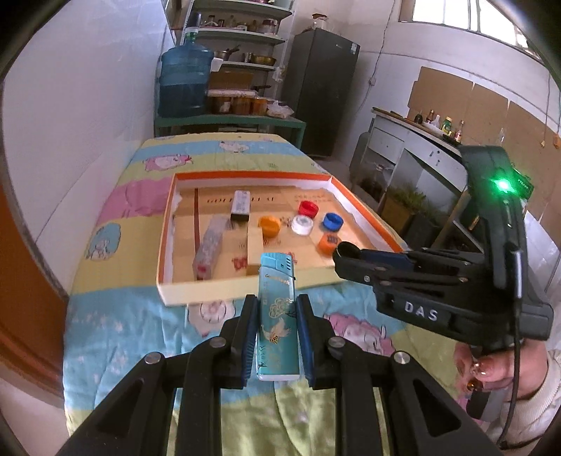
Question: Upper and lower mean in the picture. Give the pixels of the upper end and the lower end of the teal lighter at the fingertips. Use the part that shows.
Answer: column 278, row 253 and column 277, row 380

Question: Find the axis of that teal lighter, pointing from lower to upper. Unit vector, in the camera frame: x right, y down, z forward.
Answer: [0.00, -0.71, 0.70]

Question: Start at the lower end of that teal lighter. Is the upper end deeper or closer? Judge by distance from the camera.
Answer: Deeper.

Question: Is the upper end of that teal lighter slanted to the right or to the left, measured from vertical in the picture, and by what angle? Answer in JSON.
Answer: {"direction": "none", "degrees": 0}

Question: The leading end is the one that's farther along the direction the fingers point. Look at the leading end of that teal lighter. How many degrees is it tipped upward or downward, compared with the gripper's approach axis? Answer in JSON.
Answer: {"direction": "up", "degrees": 35}

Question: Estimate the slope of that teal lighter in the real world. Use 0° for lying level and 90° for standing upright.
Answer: 8°.

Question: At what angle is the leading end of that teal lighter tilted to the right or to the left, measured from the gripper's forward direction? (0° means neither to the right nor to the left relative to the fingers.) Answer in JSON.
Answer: {"direction": "right", "degrees": 1}

